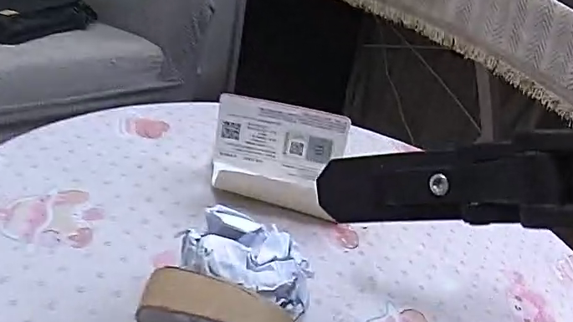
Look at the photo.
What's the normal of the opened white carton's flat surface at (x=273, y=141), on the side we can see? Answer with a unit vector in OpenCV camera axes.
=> (0.04, 0.30, -0.95)
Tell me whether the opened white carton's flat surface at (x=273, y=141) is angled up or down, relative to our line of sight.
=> Down.
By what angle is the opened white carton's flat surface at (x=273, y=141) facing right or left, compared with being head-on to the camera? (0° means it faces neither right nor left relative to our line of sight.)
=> 1 degree right.
